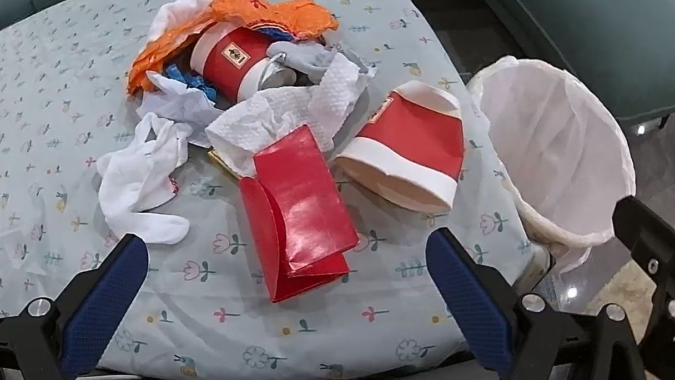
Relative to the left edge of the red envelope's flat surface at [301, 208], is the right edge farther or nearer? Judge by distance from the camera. Nearer
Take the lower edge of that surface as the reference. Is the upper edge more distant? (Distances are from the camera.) Yep
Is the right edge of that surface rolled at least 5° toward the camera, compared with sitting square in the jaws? Yep
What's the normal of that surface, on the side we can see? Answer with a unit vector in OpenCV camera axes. [-0.33, -0.35, -0.88]
